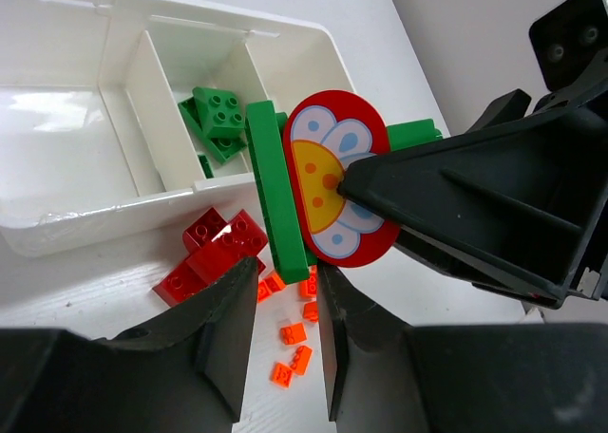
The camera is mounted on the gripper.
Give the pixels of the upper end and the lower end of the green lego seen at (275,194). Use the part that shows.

(255,102) and (294,282)

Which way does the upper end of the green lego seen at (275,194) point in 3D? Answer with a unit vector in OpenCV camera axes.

x=-0.21, y=-0.98, z=-0.01

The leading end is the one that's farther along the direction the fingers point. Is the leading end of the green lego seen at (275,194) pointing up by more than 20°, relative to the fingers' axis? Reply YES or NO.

YES

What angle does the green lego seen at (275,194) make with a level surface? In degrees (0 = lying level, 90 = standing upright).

12°

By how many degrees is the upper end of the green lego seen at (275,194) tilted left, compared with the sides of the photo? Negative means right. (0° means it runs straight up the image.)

12

